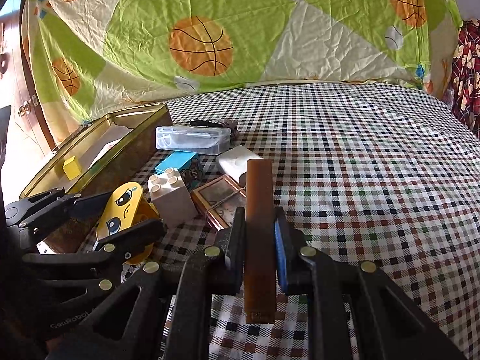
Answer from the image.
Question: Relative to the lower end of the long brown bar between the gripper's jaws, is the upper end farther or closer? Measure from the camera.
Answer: Farther

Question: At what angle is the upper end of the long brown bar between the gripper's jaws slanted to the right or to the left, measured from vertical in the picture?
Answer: To the right by 1 deg

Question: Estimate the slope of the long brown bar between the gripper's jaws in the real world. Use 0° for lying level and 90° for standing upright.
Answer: 19 deg

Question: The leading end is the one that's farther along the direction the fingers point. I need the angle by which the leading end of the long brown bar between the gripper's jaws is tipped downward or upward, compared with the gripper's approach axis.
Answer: Upward by 41 deg

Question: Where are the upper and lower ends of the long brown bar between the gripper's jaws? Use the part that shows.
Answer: [260, 159] and [258, 323]

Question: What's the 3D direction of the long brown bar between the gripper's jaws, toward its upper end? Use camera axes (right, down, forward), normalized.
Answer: [0.06, -0.88, 0.48]

